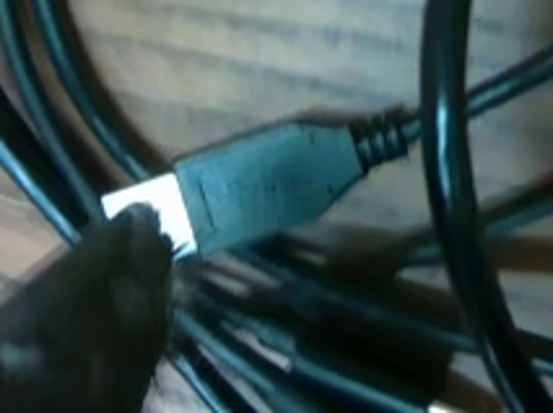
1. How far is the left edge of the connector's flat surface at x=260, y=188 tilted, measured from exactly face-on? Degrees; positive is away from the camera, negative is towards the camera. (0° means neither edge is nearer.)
2
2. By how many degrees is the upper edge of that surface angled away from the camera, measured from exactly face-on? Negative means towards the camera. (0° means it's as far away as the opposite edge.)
-14
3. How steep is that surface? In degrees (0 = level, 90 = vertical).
19 degrees
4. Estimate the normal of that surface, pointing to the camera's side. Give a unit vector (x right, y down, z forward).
(-0.02, 0.26, -0.97)
